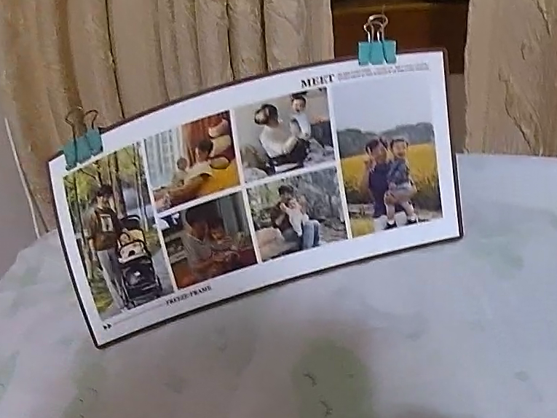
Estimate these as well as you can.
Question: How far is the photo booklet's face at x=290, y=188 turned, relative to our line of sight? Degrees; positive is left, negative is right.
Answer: 0

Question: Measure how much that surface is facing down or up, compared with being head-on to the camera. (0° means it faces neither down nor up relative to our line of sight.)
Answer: 4 deg down.

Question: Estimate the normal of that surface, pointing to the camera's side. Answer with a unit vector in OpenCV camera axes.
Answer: x=-0.03, y=0.12, z=-0.99

